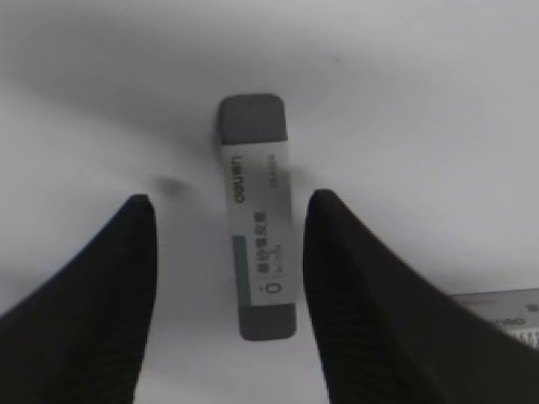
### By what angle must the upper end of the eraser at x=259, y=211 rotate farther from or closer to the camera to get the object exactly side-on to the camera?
turn it 26 degrees farther from the camera

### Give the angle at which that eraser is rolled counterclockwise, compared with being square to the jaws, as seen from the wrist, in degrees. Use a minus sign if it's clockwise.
6

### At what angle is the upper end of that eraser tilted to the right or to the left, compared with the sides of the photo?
5 degrees left

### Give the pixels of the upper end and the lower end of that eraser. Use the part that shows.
x=248, y=94 and x=270, y=339

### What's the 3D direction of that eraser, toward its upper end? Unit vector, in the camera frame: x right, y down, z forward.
(-0.07, -0.91, -0.40)

